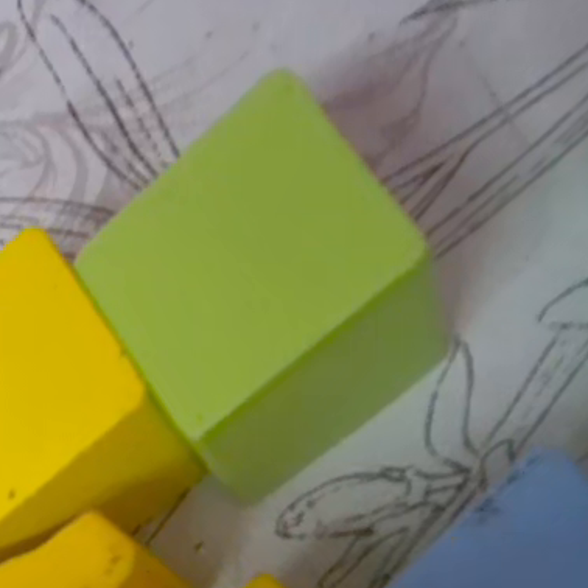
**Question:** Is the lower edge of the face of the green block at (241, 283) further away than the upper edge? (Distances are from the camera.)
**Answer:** nope

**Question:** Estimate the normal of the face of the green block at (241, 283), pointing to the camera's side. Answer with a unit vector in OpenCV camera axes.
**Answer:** (-0.20, -0.41, -0.89)

